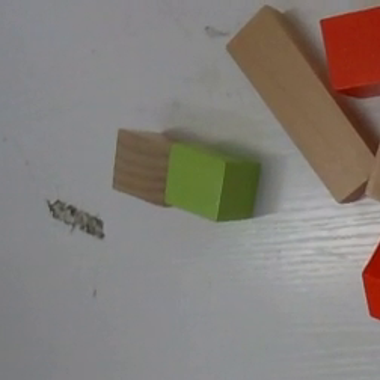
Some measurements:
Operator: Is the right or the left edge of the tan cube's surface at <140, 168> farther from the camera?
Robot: left
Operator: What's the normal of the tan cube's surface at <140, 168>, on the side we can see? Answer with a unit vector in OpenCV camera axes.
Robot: x=-0.61, y=0.05, z=-0.79
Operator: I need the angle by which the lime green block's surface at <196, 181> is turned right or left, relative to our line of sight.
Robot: 36 degrees left
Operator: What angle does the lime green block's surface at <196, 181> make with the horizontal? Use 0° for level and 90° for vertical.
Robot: 1 degree
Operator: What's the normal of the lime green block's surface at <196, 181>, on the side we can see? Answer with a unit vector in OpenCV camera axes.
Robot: x=-0.60, y=0.05, z=-0.80
